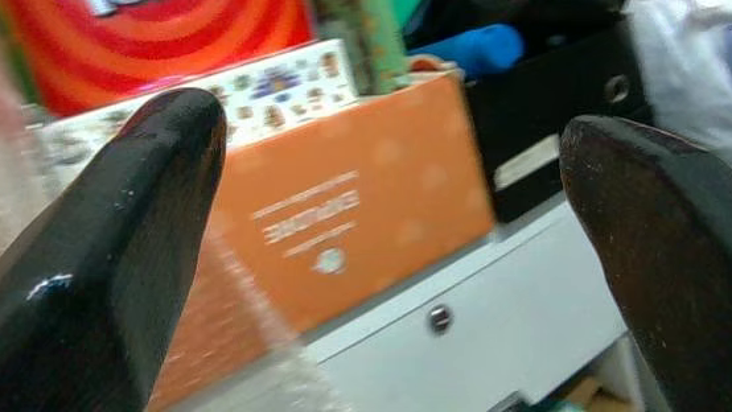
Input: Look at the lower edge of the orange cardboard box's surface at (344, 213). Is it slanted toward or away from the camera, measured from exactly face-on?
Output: Away.
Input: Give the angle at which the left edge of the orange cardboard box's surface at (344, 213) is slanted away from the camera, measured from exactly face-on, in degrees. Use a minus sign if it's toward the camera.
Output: -24
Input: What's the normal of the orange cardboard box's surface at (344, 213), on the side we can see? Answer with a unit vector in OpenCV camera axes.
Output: (0.43, 0.19, -0.88)
